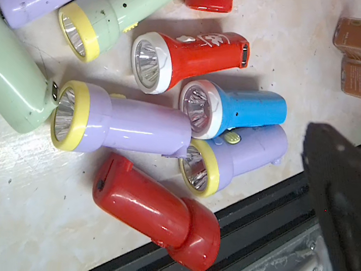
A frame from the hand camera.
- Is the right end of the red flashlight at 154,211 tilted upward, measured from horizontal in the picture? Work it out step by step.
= Ends: right 218,251; left 96,174
Result: No.
